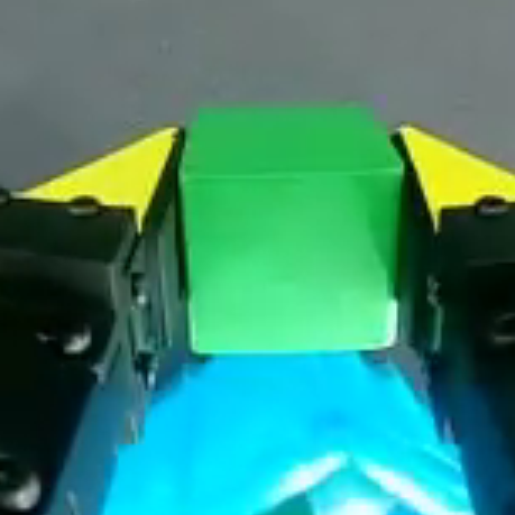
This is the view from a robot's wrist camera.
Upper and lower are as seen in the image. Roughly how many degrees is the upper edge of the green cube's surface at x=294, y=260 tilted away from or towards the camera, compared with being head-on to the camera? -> 25 degrees towards
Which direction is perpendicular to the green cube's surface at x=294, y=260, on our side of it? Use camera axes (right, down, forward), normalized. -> (-0.02, 0.42, -0.91)
